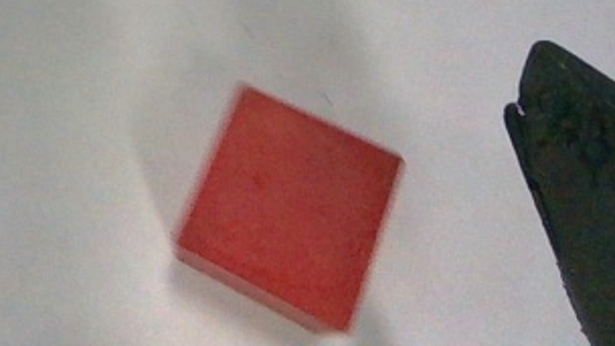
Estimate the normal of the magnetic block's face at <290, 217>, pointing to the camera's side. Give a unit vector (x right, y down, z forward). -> [0.01, -0.34, -0.94]
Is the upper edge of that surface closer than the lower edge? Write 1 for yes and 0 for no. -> 0
